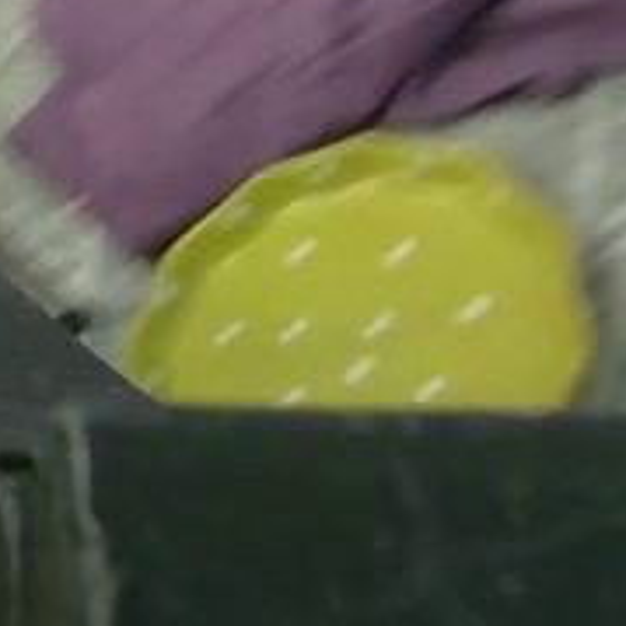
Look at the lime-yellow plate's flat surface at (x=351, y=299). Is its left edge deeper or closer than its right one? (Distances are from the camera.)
deeper

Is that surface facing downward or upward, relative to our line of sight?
up

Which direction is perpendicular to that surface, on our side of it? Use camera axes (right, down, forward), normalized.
x=-0.54, y=-0.44, z=-0.72

